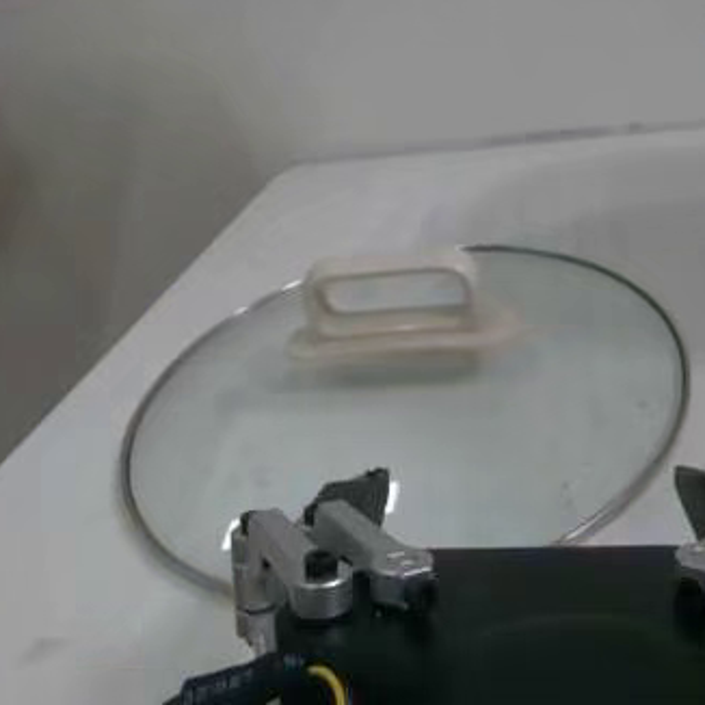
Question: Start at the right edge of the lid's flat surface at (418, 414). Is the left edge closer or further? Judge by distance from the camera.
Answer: Further.

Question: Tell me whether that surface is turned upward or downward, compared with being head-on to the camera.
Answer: Up.

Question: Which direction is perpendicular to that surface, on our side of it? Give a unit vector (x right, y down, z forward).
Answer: x=-0.22, y=-0.81, z=-0.54

